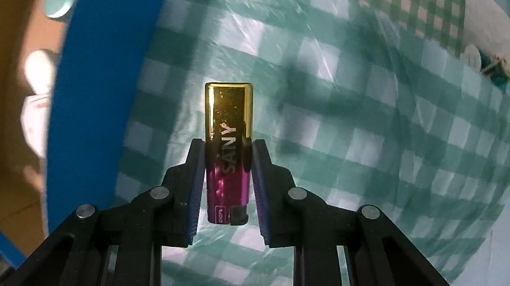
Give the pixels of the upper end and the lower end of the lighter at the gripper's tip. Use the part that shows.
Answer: (227, 82) and (228, 225)
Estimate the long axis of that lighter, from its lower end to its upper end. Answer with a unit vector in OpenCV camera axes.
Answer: x=0.01, y=-0.96, z=-0.29
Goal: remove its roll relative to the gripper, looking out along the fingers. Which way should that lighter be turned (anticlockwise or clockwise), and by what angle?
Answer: Turn it clockwise by 1 deg.
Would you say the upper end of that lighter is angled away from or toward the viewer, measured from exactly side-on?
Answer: Toward the viewer.
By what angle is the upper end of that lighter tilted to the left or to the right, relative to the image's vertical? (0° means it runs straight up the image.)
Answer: 0 deg.
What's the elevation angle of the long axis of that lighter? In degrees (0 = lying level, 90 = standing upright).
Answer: 3 deg.
